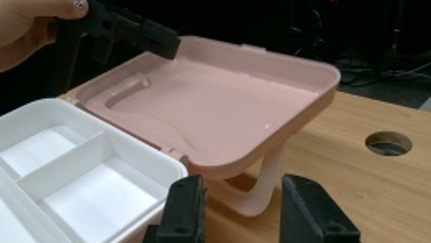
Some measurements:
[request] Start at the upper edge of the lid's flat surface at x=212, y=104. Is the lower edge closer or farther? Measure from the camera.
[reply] closer
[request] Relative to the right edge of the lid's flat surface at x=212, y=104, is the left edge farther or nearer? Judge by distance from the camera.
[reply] farther
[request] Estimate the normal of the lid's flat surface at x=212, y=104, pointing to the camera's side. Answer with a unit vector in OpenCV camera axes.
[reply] [-0.11, -0.84, -0.53]
